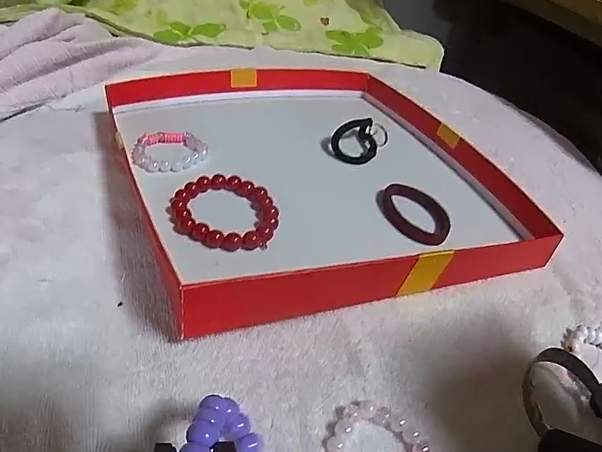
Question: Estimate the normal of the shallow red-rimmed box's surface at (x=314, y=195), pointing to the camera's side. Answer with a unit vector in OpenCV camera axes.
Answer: (0.18, -0.79, -0.59)

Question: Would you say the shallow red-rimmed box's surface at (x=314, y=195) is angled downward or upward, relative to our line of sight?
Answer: Up.

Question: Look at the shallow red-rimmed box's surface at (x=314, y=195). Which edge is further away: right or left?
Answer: Right.

